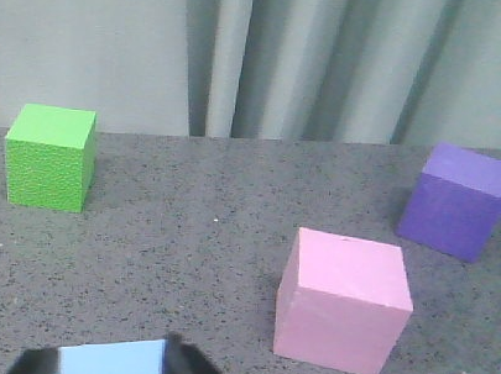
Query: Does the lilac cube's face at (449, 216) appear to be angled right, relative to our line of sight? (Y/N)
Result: N
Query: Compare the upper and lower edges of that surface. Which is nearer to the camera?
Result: Upper
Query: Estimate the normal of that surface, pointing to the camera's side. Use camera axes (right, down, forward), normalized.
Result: (-0.41, 0.42, -0.81)
